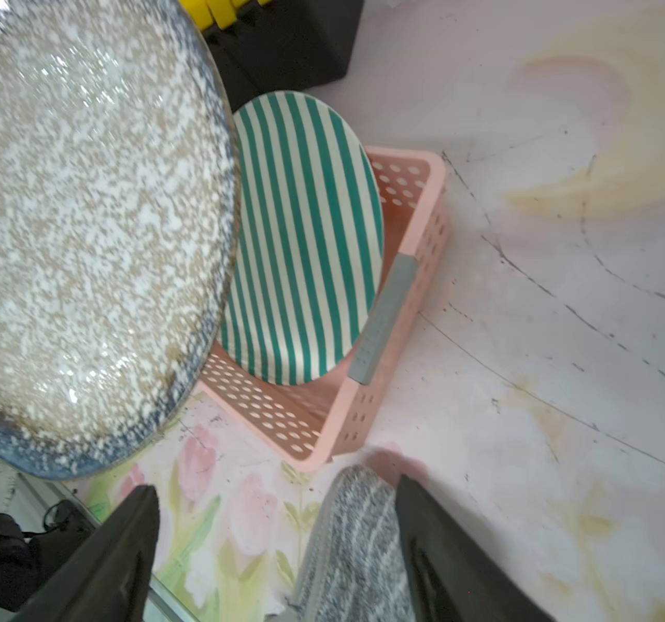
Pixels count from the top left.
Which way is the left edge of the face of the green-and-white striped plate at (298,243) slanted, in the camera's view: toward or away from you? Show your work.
Normal (right, down, forward): x=-0.59, y=0.14, z=-0.79
Result: Away.
